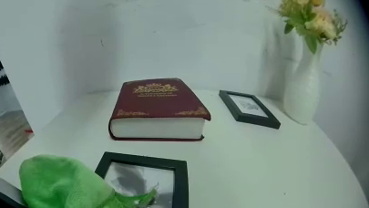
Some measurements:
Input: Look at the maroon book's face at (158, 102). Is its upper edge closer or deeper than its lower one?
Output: Deeper.
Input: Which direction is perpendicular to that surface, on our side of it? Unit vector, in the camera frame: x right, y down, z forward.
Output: [0.10, -0.92, -0.38]
